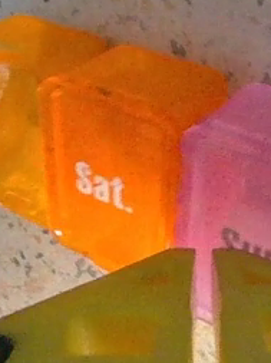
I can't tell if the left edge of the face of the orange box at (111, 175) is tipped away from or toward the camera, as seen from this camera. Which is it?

away from the camera

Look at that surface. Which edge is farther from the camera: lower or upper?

the lower edge

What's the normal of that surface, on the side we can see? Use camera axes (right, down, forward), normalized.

[-0.50, 0.33, -0.80]

